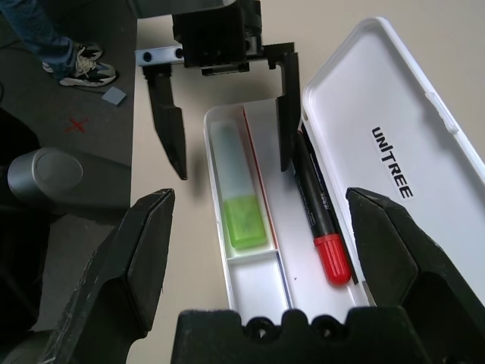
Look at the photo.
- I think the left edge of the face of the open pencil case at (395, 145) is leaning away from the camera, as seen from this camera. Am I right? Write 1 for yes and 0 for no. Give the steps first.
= Normal (right, down, forward): [-0.91, -0.04, -0.41]
Result: 1
